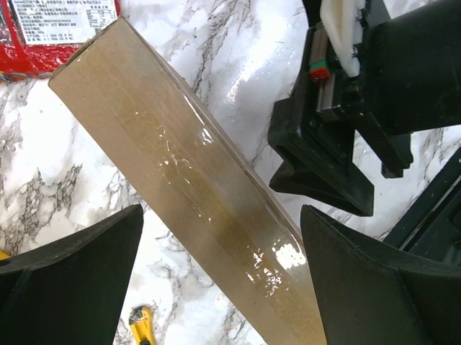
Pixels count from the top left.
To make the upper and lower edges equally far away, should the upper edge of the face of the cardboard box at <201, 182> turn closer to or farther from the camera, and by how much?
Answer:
Turn it farther from the camera by 9°.
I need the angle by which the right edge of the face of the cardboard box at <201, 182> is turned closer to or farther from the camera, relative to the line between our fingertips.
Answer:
Closer by 1°.
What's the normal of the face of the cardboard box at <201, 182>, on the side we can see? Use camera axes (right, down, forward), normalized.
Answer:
[-0.02, 0.13, -0.99]
